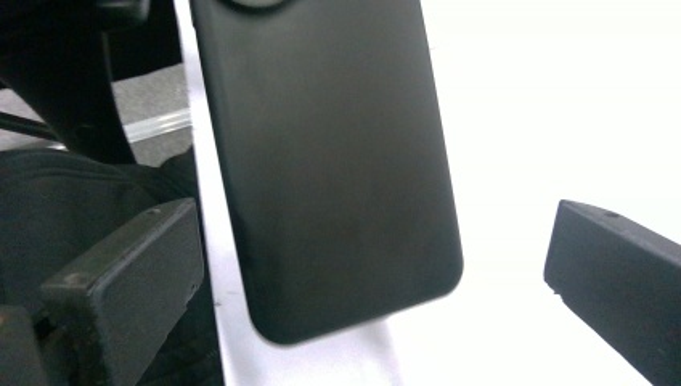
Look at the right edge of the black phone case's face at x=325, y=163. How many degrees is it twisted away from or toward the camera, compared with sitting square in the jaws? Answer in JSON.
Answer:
{"direction": "away", "degrees": 13}
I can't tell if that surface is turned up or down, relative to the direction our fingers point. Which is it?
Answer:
up
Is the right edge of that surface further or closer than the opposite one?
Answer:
further
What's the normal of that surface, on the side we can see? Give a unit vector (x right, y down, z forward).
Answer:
[0.23, -0.03, -0.97]
